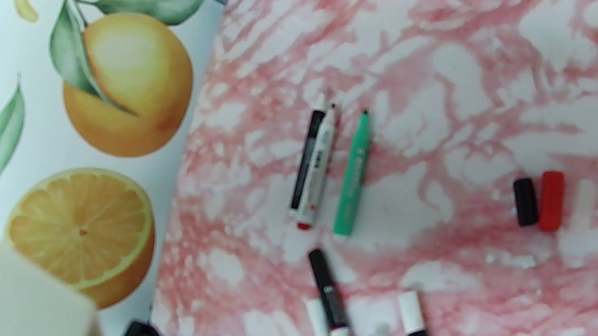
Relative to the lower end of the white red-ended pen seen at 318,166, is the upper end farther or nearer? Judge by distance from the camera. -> Farther
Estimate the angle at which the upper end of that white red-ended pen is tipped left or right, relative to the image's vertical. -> 14° right
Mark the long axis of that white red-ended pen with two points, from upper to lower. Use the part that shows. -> 333,103 and 302,229
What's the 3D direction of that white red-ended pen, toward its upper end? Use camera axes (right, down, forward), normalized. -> [0.24, -0.96, 0.13]
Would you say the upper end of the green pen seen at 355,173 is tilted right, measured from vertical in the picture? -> Yes
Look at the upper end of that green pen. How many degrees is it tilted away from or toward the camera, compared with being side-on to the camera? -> 10° away
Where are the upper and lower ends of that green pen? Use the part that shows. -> 367,110 and 341,235
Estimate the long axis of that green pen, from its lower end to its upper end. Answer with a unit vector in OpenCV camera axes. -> [0.22, -0.96, 0.15]
